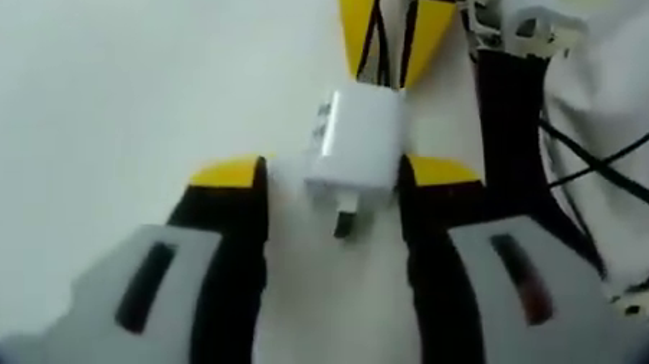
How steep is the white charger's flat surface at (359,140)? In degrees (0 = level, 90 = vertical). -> 2 degrees
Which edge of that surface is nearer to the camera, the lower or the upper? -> lower
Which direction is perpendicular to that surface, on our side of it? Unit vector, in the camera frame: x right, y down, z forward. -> (0.07, -0.32, -0.94)
